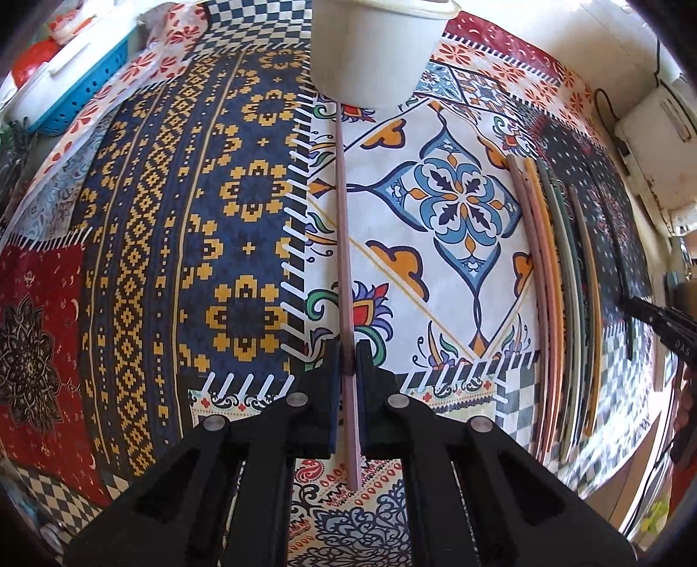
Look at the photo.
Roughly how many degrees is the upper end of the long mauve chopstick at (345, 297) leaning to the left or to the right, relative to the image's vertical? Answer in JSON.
{"direction": "left", "degrees": 2}

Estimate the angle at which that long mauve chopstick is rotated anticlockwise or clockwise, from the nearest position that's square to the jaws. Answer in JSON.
{"direction": "anticlockwise", "degrees": 3}

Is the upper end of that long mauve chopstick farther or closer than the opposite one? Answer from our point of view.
Farther

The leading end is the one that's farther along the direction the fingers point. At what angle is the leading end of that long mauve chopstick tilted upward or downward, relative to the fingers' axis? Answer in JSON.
{"direction": "up", "degrees": 61}

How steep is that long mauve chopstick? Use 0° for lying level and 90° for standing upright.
2 degrees

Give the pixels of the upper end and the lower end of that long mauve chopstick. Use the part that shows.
(338, 102) and (354, 490)

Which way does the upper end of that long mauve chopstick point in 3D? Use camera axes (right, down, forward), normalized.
x=-0.04, y=-0.97, z=0.23

